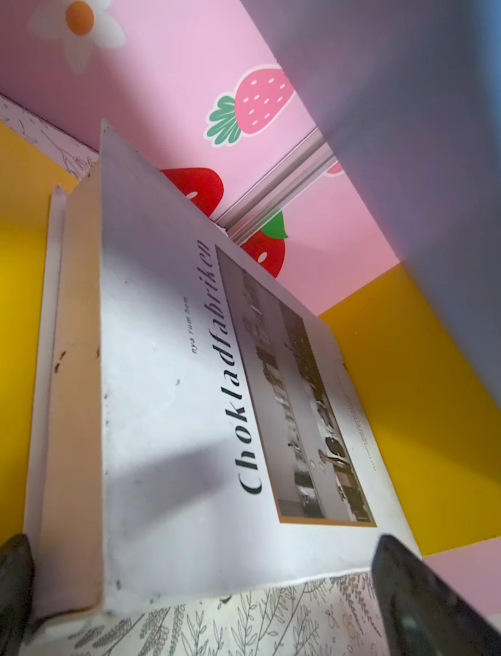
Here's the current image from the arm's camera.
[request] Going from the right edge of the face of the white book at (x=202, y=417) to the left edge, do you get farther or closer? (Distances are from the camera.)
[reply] closer
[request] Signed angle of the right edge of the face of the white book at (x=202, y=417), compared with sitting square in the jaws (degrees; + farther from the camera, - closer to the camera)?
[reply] 47
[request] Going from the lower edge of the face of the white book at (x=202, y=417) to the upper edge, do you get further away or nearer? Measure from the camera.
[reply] further away
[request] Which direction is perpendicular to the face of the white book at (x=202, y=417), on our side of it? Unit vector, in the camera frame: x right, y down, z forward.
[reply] x=0.79, y=-0.47, z=-0.39
